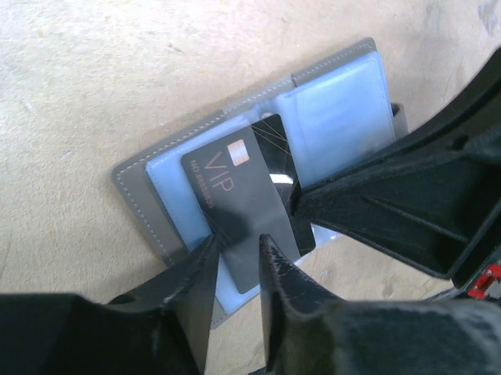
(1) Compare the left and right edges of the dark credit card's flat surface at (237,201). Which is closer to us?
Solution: Left.
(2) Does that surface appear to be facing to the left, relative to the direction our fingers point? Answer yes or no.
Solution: No.
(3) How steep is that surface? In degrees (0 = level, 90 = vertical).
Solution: 4 degrees.
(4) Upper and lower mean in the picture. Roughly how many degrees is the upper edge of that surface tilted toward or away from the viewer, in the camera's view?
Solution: 16 degrees toward.
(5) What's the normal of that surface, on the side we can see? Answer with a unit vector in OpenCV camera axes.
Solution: (0.45, 0.22, -0.87)
